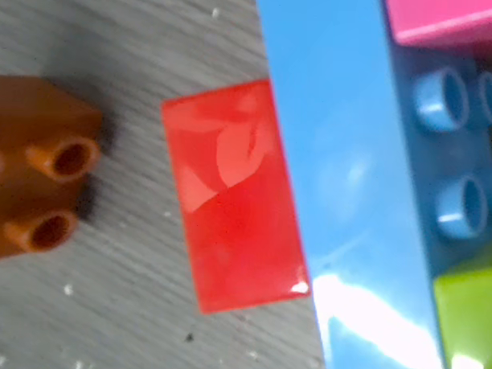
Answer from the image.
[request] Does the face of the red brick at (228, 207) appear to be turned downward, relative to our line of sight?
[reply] yes
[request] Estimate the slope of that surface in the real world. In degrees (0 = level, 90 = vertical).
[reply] 3 deg
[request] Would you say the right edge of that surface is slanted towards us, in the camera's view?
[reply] yes
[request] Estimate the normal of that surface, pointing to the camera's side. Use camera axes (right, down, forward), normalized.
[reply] [-0.73, 0.09, -0.68]
